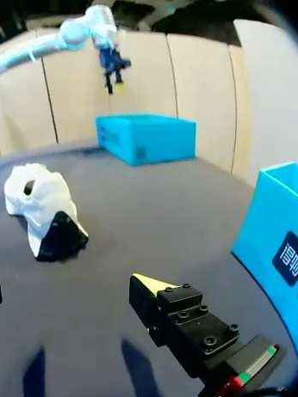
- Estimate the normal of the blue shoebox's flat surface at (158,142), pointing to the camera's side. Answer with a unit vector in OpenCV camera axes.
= (0.51, 0.47, -0.72)
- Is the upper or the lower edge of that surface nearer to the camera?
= the upper edge
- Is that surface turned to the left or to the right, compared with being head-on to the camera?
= to the right
